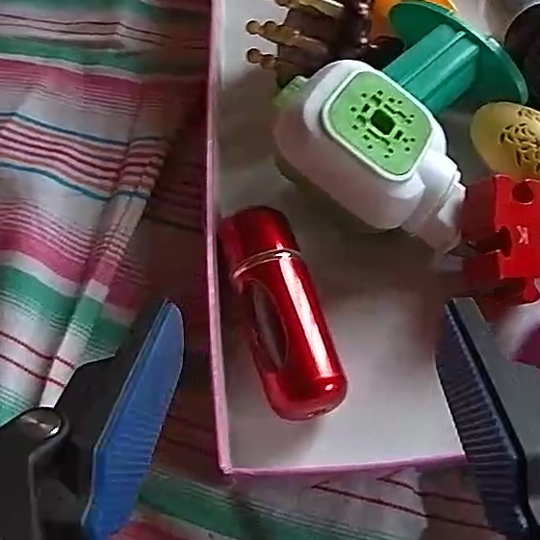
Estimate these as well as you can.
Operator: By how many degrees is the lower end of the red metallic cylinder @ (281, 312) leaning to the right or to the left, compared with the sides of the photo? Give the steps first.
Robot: Ends: lower (313, 417); upper (251, 207)
Result: 17° right
